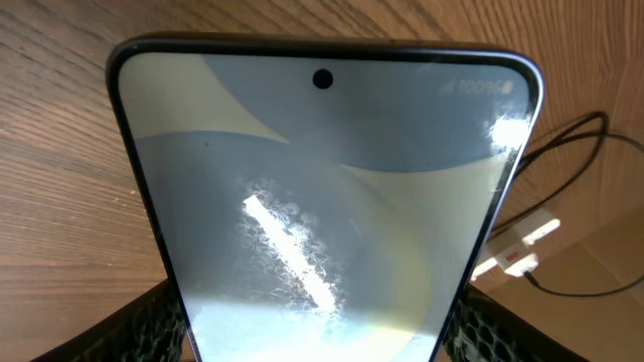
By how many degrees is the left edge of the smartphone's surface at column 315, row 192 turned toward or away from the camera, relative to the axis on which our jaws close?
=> away by 2°
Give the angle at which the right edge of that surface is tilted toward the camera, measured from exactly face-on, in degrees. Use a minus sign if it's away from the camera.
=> 4
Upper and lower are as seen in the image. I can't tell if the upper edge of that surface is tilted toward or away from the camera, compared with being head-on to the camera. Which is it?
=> toward
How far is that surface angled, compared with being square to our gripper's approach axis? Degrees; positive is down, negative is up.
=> 3
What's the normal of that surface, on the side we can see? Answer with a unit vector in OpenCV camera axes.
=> x=-0.04, y=0.49, z=-0.87
